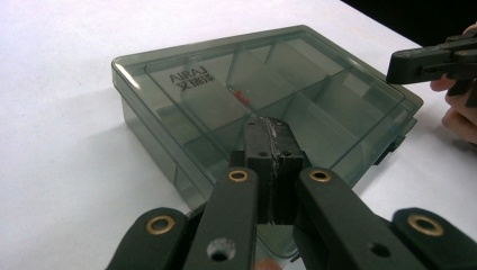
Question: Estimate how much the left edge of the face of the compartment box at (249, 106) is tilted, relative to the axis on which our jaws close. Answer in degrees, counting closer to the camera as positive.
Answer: 15

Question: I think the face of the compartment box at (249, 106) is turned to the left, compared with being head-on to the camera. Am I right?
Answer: nope

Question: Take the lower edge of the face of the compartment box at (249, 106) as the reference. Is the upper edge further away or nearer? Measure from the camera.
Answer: further away

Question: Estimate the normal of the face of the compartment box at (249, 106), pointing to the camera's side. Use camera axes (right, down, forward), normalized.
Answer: (0.25, -0.67, -0.70)

